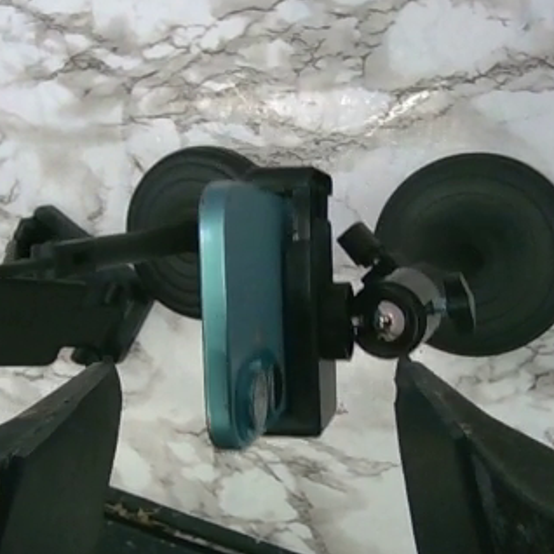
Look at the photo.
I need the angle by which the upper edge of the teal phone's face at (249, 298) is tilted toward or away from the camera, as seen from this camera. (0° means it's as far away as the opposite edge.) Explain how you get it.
Normal (right, down, forward): (0.94, -0.03, -0.33)
Result: away from the camera by 4°

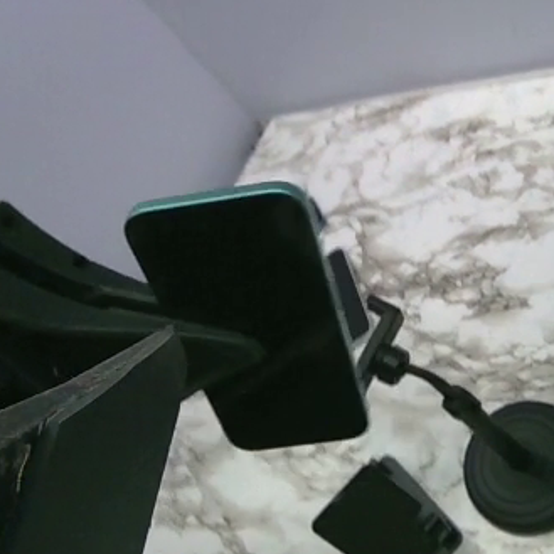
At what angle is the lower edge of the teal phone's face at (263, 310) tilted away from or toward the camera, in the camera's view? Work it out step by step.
Normal (right, down, forward): (-0.11, 0.60, -0.79)
Result: away from the camera by 40°

